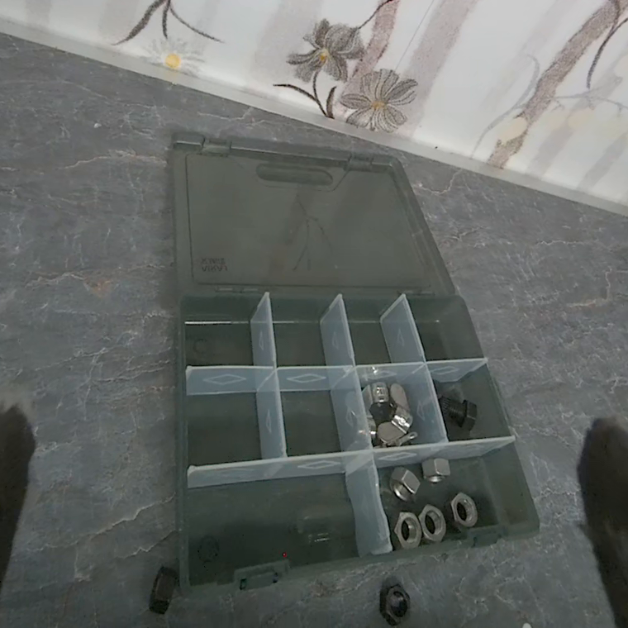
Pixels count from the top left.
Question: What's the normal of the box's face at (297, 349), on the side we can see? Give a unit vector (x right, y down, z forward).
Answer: [0.35, -0.42, -0.84]

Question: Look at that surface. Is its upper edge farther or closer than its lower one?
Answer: farther

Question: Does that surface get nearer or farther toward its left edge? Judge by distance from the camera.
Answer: nearer

